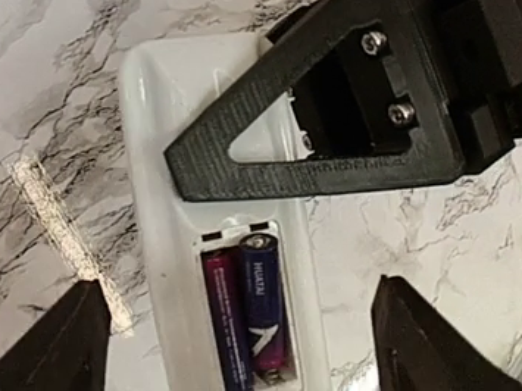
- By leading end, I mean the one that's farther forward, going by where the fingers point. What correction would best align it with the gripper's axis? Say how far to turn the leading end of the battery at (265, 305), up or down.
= Turn it down by 59 deg.
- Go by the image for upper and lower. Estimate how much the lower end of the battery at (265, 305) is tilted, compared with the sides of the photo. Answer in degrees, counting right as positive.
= 5
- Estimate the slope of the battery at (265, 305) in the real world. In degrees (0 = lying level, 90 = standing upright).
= 26 deg.
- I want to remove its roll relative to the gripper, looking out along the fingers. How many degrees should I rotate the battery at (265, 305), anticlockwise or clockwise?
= Turn it clockwise by 5 deg.
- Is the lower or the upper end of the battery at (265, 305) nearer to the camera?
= The upper end.
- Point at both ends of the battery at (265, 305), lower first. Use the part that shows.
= (271, 378) and (258, 232)
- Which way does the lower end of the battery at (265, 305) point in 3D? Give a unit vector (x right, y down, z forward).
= (0.09, 0.98, 0.17)
